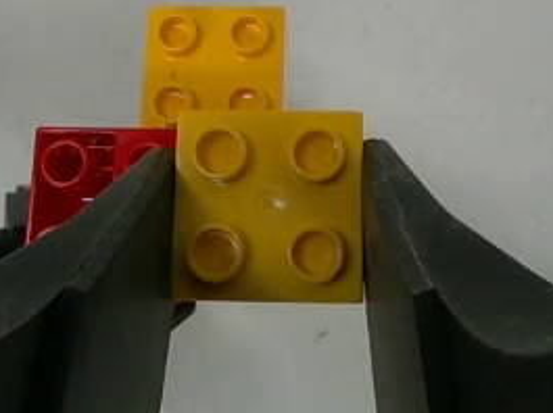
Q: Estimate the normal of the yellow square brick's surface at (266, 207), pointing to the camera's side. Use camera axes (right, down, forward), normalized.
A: x=-0.06, y=-0.06, z=-1.00
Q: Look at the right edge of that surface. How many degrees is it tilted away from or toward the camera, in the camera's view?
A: toward by 4 degrees
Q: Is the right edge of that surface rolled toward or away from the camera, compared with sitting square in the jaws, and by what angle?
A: toward by 1 degree
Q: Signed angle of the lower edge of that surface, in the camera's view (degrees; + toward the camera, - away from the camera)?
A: 4
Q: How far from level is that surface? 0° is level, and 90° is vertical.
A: 30 degrees
